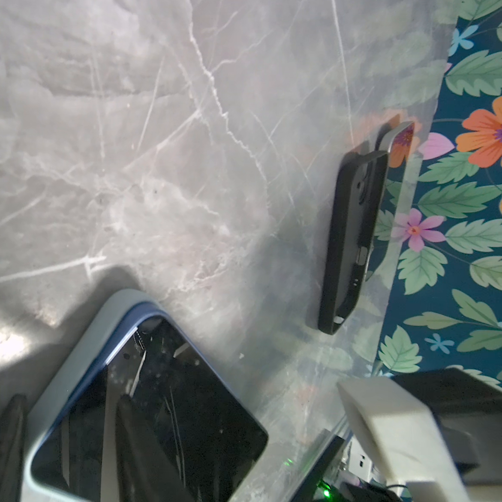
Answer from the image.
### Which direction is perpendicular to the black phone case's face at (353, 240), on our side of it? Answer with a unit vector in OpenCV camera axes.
[0.88, 0.22, -0.41]

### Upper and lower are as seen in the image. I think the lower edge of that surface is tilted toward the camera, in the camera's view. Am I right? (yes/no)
No

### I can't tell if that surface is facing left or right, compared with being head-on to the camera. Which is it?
Right

